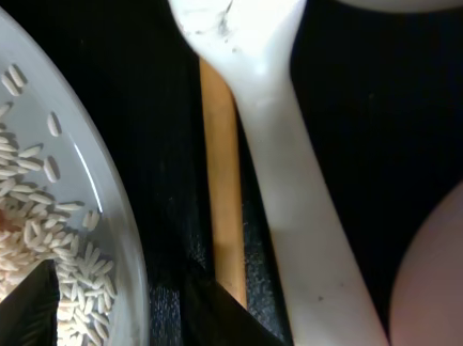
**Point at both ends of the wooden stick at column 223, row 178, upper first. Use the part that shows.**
column 214, row 58 and column 233, row 306

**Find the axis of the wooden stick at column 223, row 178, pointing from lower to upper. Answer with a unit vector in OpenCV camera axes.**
[-0.06, -0.97, -0.25]

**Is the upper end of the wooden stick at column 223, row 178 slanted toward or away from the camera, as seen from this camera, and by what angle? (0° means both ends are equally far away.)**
Toward by 17°.

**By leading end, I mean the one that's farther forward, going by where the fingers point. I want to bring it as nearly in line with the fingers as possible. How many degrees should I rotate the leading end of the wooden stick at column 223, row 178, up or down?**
Turn it down by 74°.

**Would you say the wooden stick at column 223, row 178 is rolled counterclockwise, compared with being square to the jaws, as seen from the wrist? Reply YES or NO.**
YES

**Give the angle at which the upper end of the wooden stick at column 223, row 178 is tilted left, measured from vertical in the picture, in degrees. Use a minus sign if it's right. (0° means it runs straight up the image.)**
4

